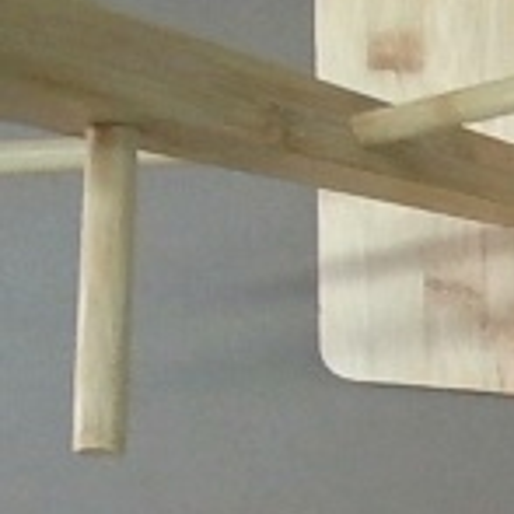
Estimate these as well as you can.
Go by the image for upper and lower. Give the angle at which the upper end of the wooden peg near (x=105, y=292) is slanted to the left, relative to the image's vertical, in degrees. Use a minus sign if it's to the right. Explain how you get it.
Ends: upper (x=113, y=124); lower (x=97, y=454)
Result: -3
